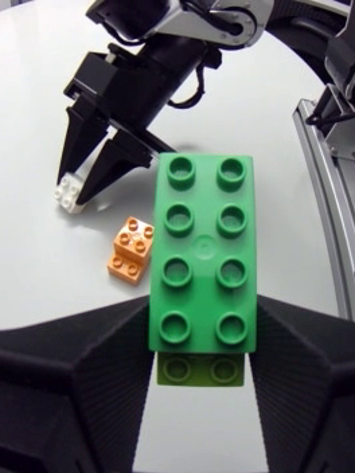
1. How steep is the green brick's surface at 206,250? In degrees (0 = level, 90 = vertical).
13 degrees
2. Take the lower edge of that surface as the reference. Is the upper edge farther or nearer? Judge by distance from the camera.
farther
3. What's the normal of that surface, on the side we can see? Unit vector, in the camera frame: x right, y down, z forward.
x=-0.06, y=-0.30, z=-0.95
